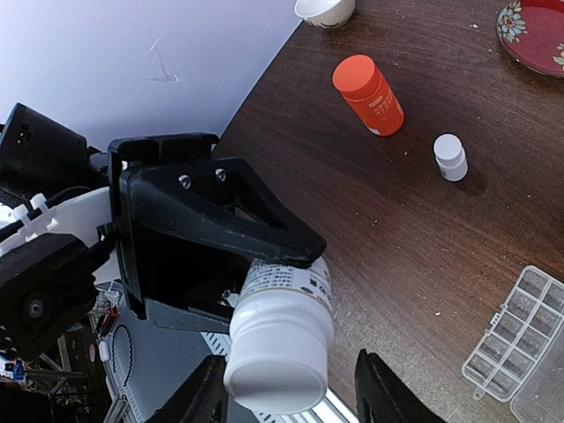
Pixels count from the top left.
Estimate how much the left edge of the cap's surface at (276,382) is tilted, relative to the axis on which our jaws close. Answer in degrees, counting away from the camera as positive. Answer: 3
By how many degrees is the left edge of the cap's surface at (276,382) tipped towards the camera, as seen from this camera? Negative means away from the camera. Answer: -7
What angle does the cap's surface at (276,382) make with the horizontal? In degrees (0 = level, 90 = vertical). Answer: 45°
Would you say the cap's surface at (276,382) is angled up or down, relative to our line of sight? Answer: down
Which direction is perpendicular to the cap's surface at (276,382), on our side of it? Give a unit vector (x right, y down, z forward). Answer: [-0.07, 0.26, -0.96]
